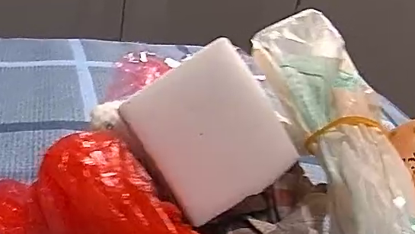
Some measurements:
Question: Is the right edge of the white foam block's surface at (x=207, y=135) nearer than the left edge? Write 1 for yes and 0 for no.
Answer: 0

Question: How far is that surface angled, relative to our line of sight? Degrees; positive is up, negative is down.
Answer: 4

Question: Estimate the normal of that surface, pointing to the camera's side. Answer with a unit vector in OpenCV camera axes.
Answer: [0.23, -0.10, -0.97]

